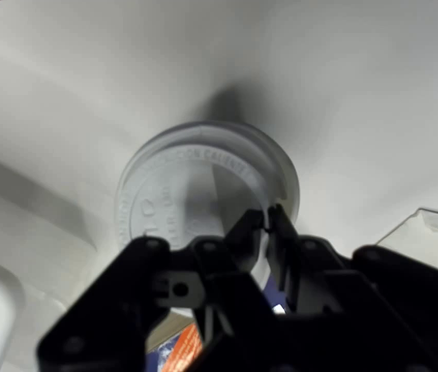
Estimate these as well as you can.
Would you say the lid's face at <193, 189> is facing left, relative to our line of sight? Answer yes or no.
yes

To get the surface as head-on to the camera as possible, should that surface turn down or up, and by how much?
turn it 13° up

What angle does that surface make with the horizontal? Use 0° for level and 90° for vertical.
8°

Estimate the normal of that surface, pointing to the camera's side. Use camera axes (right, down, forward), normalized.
(-0.15, 0.20, -0.97)

